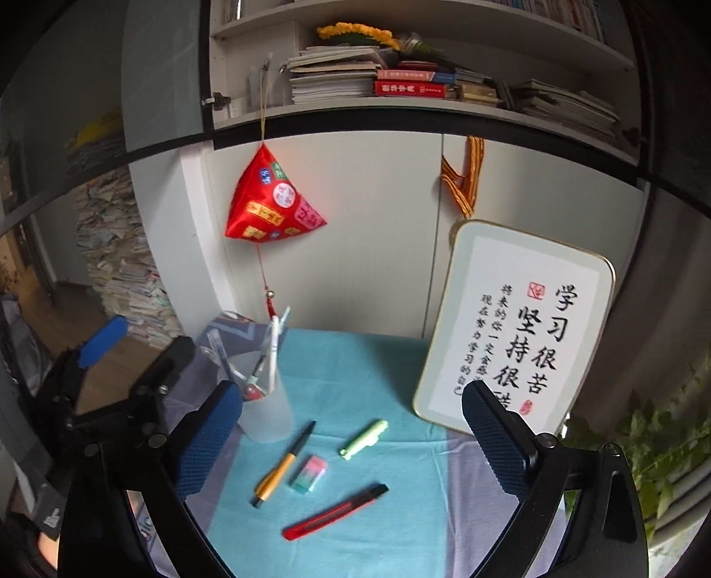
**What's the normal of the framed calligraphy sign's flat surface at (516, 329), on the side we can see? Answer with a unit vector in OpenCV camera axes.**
[-0.45, 0.09, -0.89]

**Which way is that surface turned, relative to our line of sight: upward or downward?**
downward

